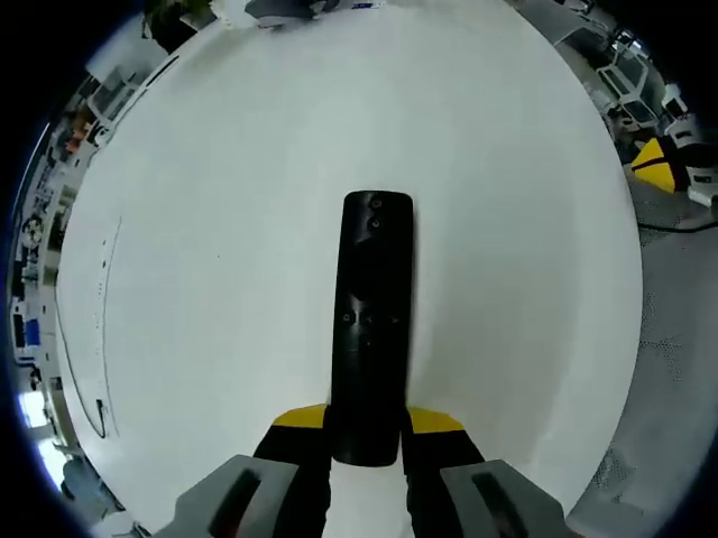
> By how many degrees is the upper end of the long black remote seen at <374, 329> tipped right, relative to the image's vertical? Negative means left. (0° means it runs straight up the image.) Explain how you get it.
Ends: upper <381, 191>; lower <366, 466>
Result: 3
